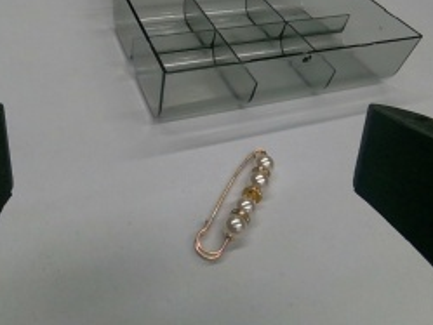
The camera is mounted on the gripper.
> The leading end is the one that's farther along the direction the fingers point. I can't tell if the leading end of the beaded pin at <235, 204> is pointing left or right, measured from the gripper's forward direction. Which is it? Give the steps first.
Ends: upper <266, 151>; lower <203, 258>
Axis, lower to upper (right, down, forward): [0.46, -0.66, 0.59]
Fingers: [-0.14, -0.41, 0.90]
Result: Right.
